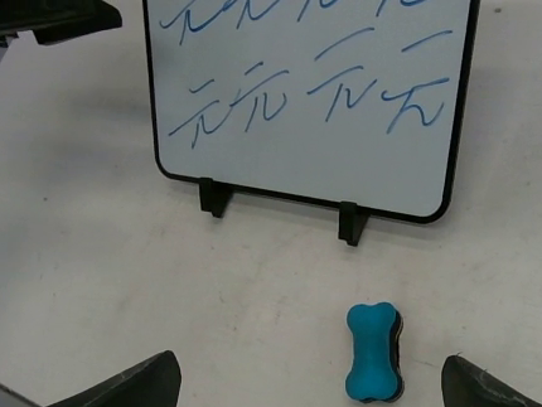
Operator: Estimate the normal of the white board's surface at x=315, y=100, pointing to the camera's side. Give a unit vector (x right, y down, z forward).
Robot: x=-0.59, y=0.16, z=-0.79
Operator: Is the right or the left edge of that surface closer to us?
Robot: The right edge.
